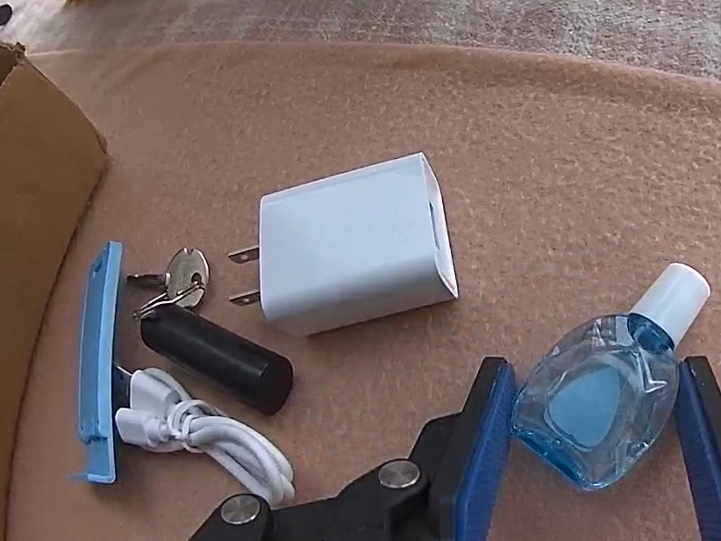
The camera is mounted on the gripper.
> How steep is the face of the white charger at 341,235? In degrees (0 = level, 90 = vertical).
2 degrees
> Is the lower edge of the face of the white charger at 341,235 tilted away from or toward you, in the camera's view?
Toward
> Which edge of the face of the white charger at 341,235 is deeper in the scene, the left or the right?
Left
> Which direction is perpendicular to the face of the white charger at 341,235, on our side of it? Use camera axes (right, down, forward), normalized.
x=-0.36, y=-0.32, z=-0.88
